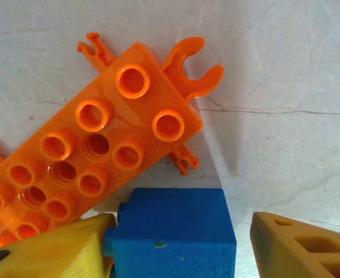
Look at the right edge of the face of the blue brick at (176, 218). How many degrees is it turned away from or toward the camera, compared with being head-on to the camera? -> Toward by 2°
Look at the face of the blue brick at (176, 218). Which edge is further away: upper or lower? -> Upper
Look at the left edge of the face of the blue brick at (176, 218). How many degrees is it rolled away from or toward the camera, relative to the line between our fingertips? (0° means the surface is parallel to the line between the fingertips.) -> 0°
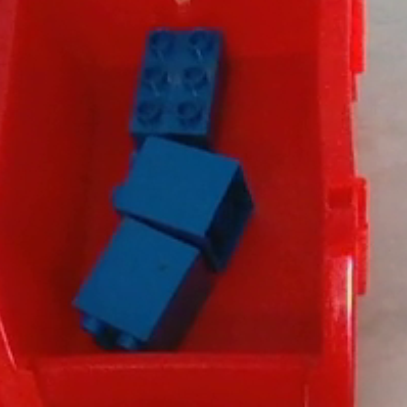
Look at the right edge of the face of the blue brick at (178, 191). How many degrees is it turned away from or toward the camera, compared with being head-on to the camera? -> Toward by 16°
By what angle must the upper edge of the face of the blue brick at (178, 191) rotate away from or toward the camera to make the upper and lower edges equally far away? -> Turn it toward the camera by 32°
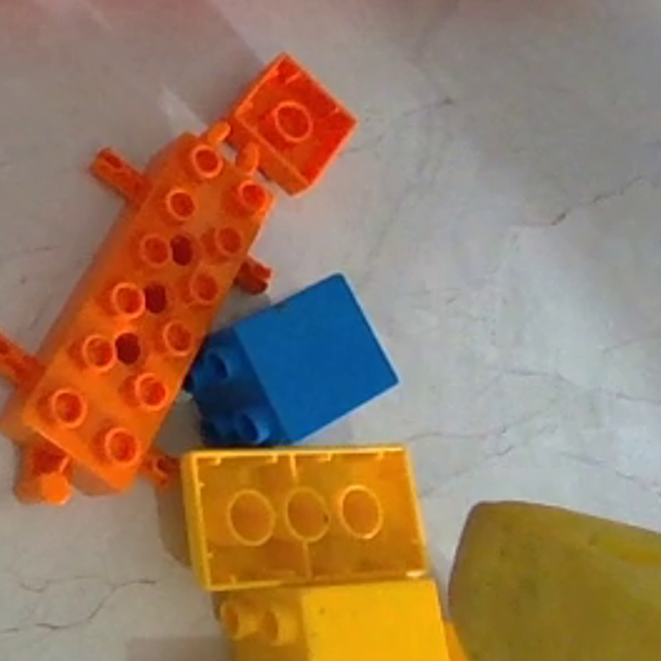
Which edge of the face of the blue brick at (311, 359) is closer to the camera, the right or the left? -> Left
